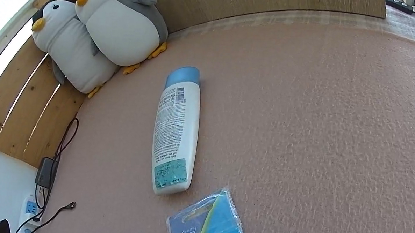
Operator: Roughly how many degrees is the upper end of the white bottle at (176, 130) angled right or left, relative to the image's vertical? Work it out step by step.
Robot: Ends: upper (185, 66); lower (172, 195)
Result: 6 deg right
